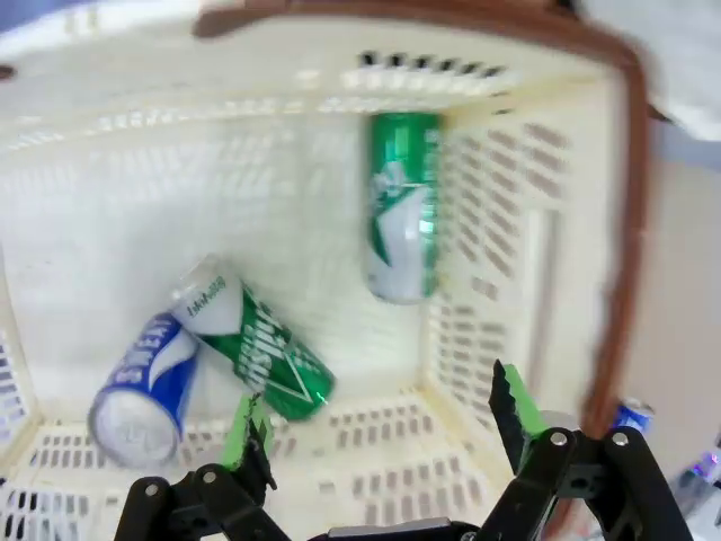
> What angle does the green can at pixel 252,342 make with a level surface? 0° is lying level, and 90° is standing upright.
1 degree
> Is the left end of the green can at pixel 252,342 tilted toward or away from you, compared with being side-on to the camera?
toward
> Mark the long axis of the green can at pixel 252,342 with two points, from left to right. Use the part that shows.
186,274 and 321,408
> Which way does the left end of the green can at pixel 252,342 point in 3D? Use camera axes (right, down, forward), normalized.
x=-0.60, y=-0.73, z=-0.34
